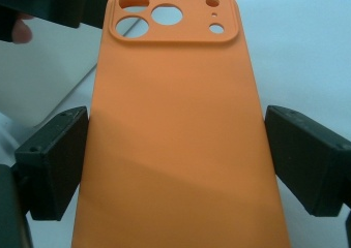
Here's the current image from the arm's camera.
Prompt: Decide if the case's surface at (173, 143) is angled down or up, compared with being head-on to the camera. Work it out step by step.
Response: Normal (right, down, forward): x=0.05, y=-0.35, z=-0.93
Result: Up

